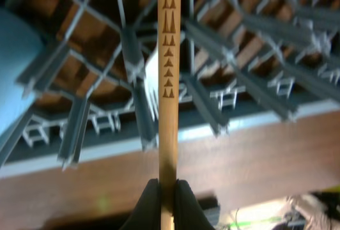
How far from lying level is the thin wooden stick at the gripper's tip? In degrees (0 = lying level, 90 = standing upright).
20 deg

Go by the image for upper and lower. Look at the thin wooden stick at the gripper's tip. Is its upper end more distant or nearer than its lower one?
nearer

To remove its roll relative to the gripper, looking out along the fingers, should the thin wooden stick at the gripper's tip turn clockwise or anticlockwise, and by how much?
0 deg

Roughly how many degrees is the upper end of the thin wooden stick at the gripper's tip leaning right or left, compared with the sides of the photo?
right by 1 deg

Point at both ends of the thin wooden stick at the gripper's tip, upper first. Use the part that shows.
(169, 0) and (167, 229)

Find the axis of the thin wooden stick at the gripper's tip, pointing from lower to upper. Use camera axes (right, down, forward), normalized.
[0.01, -0.97, -0.25]

